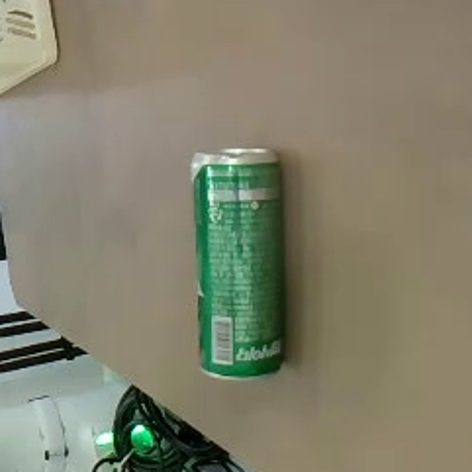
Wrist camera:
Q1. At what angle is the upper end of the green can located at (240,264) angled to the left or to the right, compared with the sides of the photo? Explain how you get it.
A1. Ends: upper (234,149); lower (242,378)
Result: left by 2°

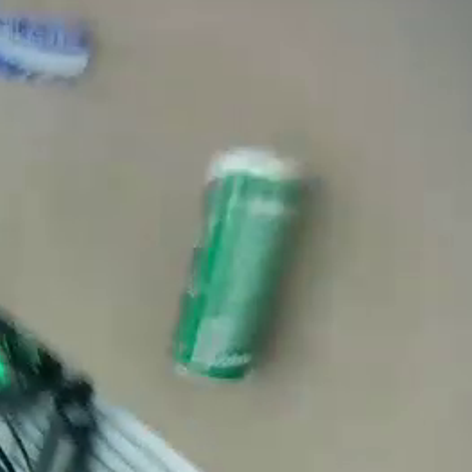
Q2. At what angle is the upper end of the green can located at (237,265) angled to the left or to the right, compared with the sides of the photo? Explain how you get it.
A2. Ends: upper (262,150); lower (207,379)
Result: right by 14°

